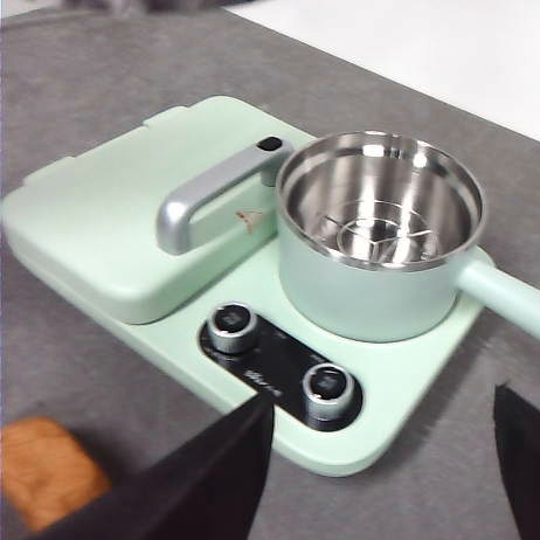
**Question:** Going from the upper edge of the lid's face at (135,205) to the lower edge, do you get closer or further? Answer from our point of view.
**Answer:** Closer

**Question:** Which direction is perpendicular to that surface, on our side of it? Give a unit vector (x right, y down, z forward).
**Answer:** x=-0.04, y=-0.69, z=-0.73

